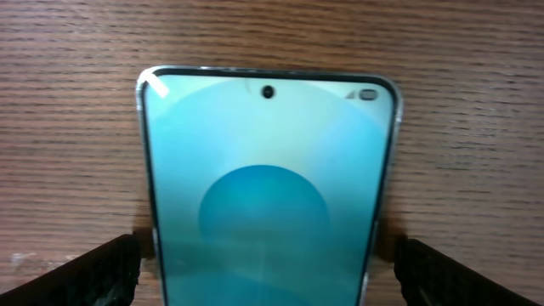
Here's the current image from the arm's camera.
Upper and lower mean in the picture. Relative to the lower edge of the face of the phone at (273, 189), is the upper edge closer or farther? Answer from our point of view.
Closer

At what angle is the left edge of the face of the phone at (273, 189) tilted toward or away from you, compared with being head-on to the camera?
0 degrees

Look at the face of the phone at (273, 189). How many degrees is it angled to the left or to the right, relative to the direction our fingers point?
0 degrees

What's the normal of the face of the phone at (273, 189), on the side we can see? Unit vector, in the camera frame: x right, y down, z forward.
(0.00, 0.30, -0.96)

